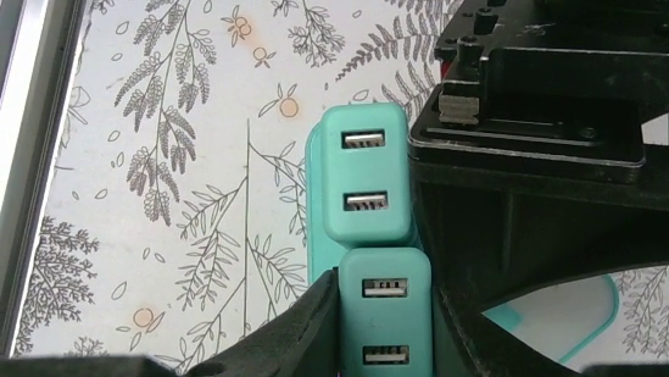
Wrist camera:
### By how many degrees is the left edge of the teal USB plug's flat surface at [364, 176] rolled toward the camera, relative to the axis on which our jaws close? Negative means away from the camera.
-6

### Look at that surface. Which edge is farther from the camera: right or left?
the left edge

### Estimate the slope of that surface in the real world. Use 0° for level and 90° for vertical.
18°

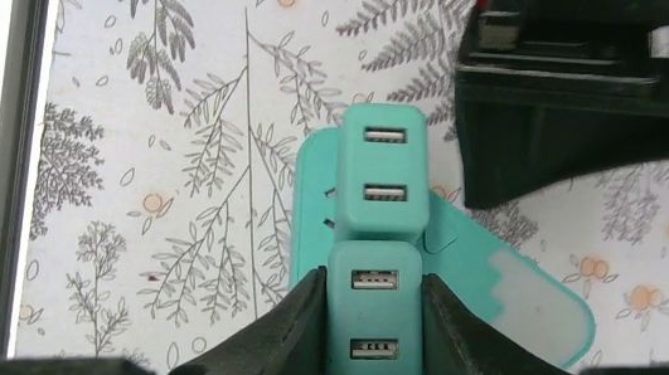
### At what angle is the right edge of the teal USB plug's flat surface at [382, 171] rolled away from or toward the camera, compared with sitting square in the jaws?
away from the camera by 7°

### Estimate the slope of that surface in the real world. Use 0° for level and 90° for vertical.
15°

